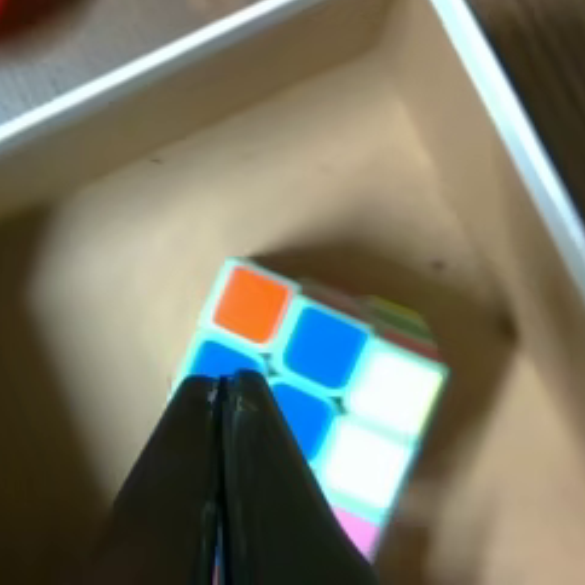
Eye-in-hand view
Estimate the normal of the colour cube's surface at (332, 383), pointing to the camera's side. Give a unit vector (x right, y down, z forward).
[-0.04, 0.09, -1.00]
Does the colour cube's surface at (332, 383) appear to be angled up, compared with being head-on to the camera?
no
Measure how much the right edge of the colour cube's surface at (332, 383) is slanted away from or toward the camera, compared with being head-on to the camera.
0°
